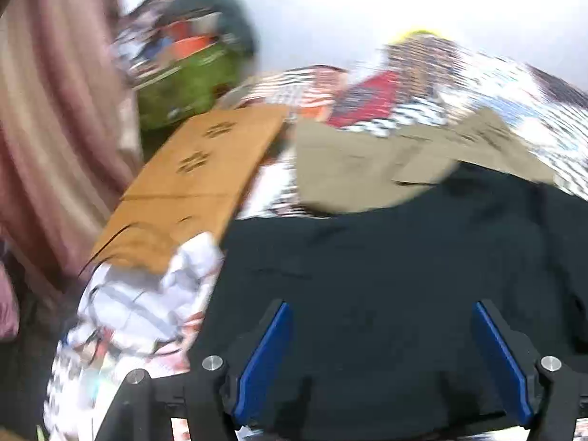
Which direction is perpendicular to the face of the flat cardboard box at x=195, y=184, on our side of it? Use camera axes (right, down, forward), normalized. x=-0.21, y=-0.67, z=-0.71
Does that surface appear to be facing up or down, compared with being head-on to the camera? up
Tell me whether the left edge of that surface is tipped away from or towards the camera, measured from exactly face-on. away
